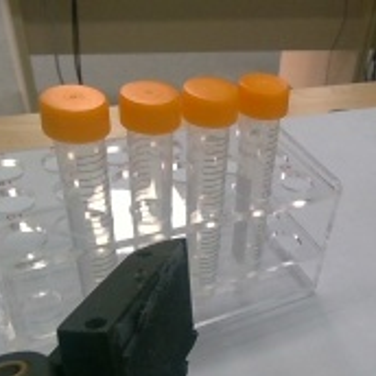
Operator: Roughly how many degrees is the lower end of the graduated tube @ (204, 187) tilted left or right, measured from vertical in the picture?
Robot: 2° left.
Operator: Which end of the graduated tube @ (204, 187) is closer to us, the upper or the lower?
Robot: Upper.
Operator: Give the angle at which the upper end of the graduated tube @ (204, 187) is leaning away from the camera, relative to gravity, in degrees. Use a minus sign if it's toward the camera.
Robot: 0
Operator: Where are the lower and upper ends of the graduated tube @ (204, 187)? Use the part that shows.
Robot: (201, 291) and (208, 77)
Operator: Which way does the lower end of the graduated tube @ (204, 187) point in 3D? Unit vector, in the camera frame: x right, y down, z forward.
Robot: [-0.02, 0.84, 0.55]
